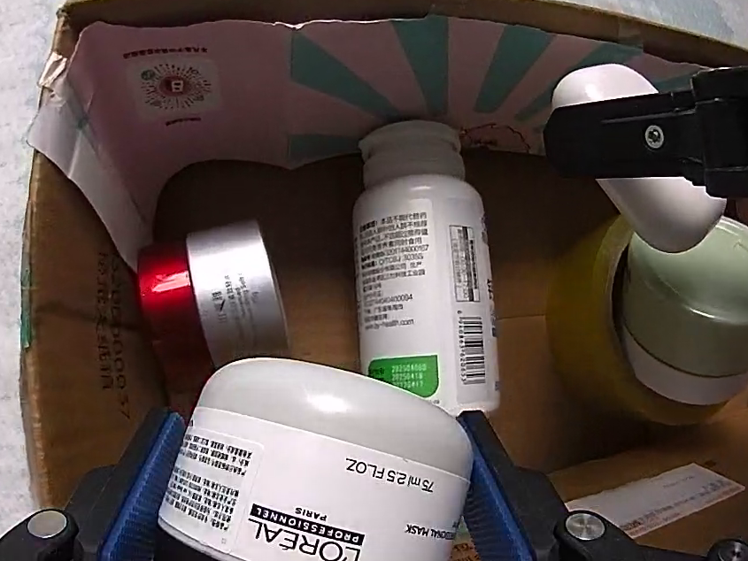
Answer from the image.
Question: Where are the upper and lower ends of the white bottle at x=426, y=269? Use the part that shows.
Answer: x=410, y=120 and x=435, y=418

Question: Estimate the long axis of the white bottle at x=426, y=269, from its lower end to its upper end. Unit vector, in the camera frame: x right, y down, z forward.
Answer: [-0.06, -0.97, 0.22]

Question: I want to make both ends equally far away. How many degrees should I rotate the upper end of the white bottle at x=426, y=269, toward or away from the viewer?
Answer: turn it 15° toward the viewer

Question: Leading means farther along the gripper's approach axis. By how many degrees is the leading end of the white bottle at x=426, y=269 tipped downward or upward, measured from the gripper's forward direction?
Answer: 62° upward

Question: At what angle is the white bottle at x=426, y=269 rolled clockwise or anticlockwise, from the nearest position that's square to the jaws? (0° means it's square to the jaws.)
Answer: 3° anticlockwise

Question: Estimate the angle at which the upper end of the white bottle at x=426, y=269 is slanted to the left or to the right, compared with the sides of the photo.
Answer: 5° to the left

